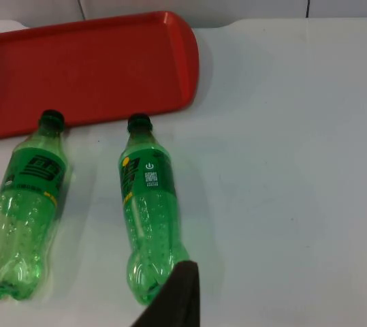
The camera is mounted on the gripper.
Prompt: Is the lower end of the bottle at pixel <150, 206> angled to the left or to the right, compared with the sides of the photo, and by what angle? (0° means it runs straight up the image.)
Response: 6° to the right.

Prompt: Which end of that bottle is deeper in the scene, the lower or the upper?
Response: The upper end.

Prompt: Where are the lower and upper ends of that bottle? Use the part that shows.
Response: <159, 302> and <140, 113>

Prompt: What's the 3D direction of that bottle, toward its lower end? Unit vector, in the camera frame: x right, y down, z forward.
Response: (0.13, 0.77, -0.62)

